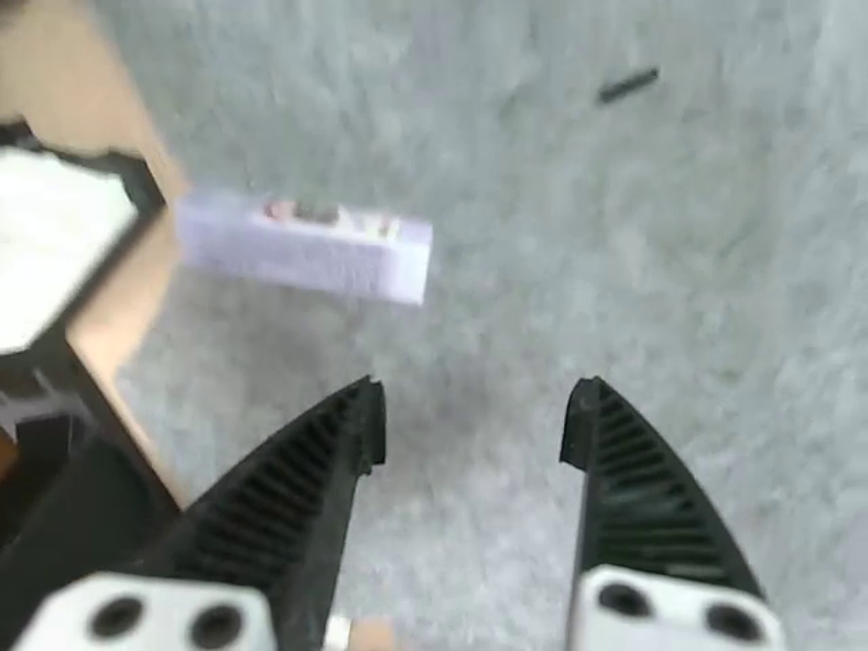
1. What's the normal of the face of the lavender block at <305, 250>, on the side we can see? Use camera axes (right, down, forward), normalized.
[-0.08, 0.54, -0.84]
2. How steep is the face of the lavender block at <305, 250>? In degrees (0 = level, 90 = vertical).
1°
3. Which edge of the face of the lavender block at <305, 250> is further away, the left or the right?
left
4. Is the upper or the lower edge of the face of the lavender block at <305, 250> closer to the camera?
upper
